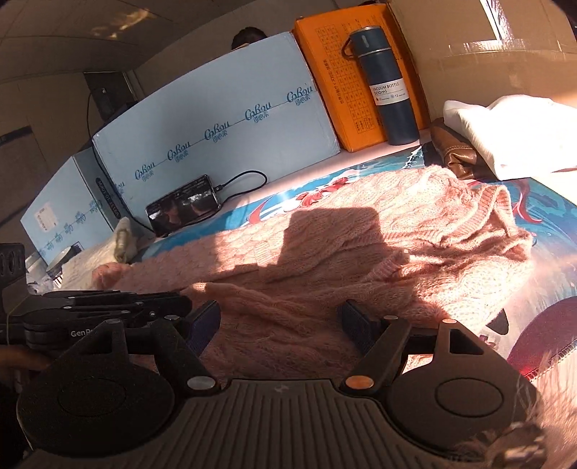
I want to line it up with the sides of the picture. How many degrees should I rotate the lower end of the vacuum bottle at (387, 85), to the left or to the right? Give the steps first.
Ends: lower (406, 144); upper (362, 28)
Result: Turn it to the left by 21°.

